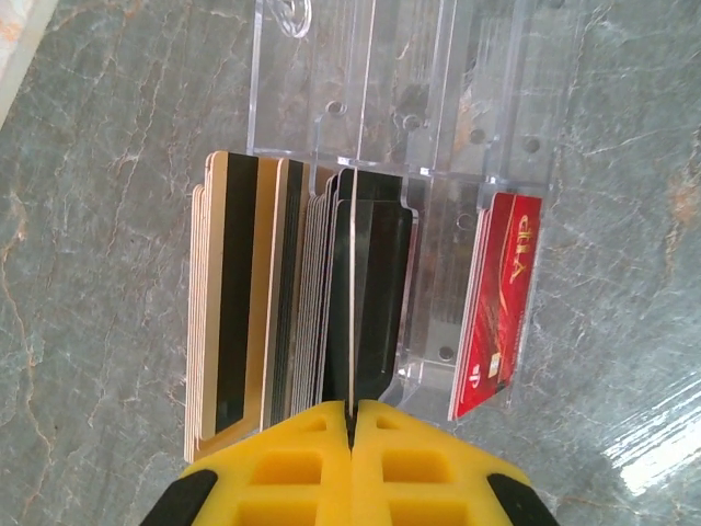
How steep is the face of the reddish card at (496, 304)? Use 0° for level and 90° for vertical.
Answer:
65 degrees
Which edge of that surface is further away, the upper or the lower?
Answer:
lower
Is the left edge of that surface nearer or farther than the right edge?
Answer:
nearer
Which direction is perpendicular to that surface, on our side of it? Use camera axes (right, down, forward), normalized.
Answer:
x=0.73, y=0.19, z=-0.65
